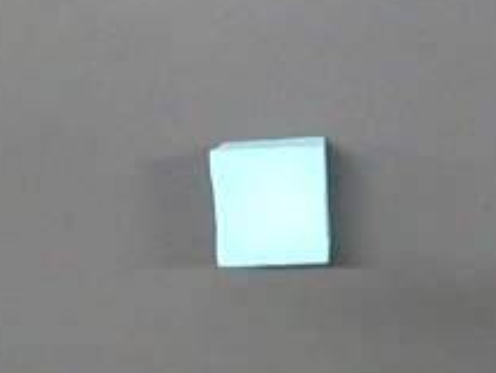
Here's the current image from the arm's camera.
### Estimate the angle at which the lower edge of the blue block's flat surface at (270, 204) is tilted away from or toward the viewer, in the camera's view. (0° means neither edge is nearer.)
0°

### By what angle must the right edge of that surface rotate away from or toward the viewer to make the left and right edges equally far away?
turn it 6° away from the viewer

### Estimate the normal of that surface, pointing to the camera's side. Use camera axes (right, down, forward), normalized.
x=-0.13, y=-0.02, z=-0.99

